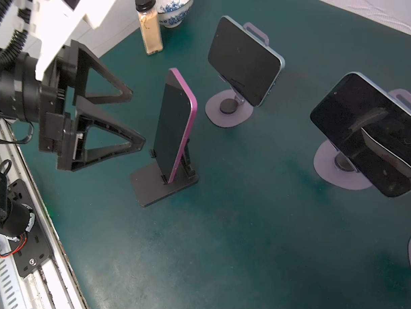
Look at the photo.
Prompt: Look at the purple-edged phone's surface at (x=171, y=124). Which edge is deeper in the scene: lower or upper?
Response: The lower edge

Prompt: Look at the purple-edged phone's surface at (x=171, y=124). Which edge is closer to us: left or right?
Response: The right edge

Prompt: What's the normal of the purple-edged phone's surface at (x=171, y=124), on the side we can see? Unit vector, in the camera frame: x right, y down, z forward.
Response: (-0.84, 0.15, -0.52)

